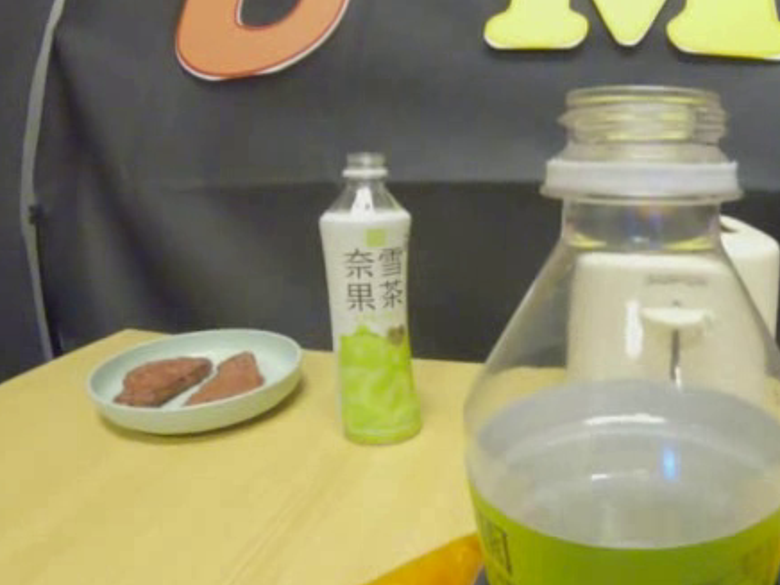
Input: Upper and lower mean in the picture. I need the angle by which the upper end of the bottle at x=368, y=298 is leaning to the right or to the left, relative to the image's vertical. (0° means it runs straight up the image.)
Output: 4 deg to the left.
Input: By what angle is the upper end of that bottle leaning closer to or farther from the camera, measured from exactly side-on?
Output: 10 deg closer to the camera.
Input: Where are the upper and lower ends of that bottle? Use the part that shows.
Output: x=365, y=152 and x=387, y=443
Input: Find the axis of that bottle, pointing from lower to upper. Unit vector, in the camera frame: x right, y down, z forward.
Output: (-0.06, -0.99, -0.16)
